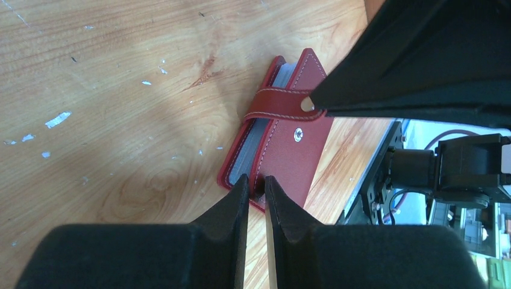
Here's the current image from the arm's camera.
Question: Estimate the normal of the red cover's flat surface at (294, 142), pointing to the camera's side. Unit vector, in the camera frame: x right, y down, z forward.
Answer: [0.76, 0.11, -0.64]

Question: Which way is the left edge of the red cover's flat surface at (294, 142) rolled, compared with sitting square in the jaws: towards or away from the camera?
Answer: Towards the camera

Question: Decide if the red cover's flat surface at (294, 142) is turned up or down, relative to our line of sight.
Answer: Down

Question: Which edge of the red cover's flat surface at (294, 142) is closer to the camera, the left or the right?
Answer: The left edge

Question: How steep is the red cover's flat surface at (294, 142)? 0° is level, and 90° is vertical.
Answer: 4°

